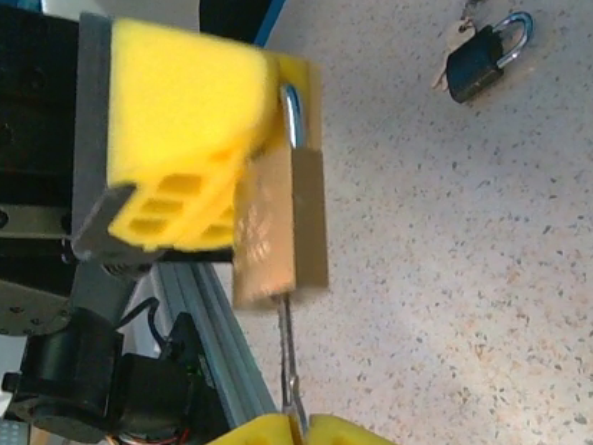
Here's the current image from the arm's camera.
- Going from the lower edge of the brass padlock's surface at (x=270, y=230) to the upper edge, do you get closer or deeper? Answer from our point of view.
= Deeper
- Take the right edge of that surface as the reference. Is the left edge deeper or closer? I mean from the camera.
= Deeper
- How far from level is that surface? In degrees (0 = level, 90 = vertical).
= 11°
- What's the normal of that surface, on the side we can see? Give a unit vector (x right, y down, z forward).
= (-0.84, -0.14, -0.53)
